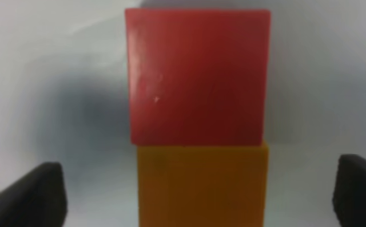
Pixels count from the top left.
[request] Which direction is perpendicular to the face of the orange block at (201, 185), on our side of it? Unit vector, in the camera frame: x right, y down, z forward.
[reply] x=0.01, y=0.29, z=-0.96
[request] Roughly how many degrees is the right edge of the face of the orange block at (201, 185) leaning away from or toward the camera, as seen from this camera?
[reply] away from the camera by 4°
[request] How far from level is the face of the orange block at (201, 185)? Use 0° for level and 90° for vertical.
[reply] 1°
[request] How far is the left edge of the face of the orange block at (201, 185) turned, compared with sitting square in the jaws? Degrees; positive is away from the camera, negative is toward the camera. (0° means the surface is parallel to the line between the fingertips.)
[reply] 0
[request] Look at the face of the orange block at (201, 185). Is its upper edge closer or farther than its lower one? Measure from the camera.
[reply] closer
